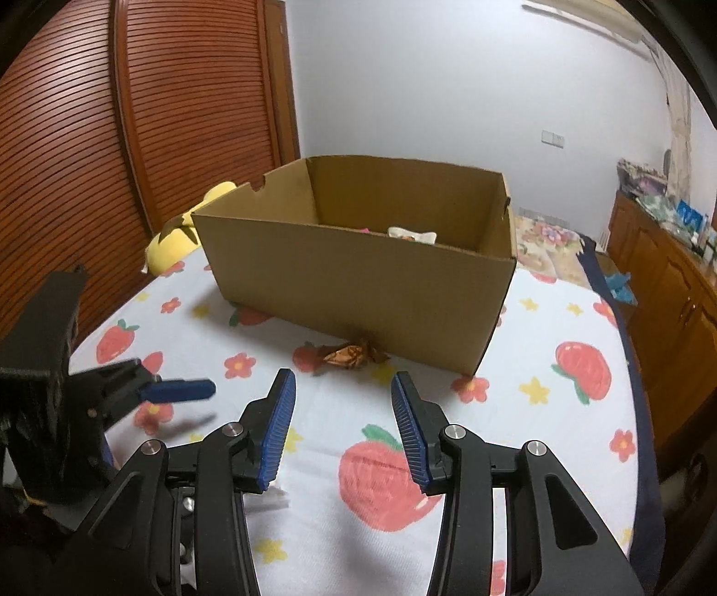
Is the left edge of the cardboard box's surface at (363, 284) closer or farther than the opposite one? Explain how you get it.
Normal (right, down, forward): [-0.41, 0.63, -0.66]
Result: Farther
